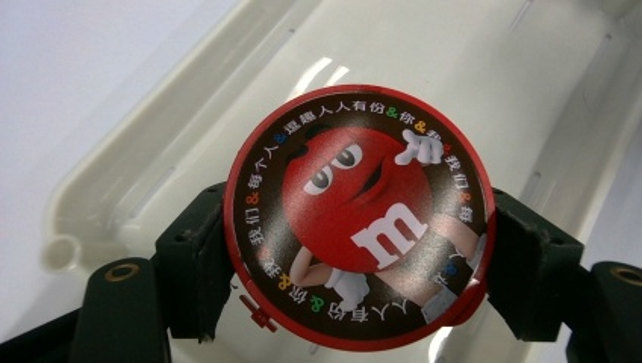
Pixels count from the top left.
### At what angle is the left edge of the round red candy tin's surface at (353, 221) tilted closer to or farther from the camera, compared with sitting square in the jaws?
0°

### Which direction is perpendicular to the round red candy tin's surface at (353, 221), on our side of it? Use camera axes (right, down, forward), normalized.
x=0.01, y=-0.19, z=-0.98

